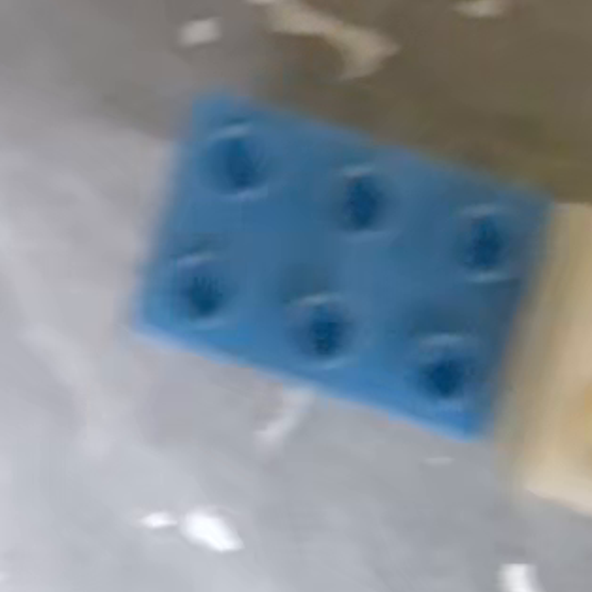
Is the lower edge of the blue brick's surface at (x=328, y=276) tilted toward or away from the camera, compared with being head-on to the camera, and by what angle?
7 degrees away from the camera
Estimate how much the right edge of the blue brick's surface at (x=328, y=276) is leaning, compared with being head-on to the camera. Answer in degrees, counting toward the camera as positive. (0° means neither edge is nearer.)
-4
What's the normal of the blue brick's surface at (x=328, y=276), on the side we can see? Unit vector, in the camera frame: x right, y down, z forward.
(0.05, 0.13, -0.99)
